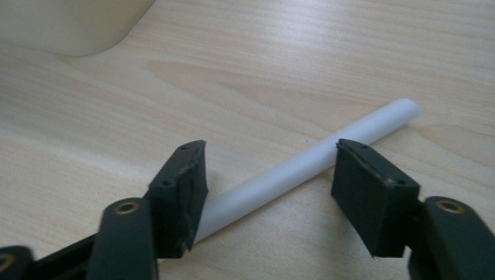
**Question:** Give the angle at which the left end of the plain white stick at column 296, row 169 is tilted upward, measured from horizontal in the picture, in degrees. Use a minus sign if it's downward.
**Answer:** -30

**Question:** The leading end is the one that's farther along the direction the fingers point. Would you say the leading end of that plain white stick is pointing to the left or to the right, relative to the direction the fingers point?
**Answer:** Right

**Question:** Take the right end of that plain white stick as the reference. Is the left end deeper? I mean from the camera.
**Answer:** No

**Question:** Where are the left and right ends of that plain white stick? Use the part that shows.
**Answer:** column 190, row 230 and column 414, row 101

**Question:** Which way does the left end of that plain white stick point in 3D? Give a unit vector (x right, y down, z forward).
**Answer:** [-0.87, 0.45, -0.21]

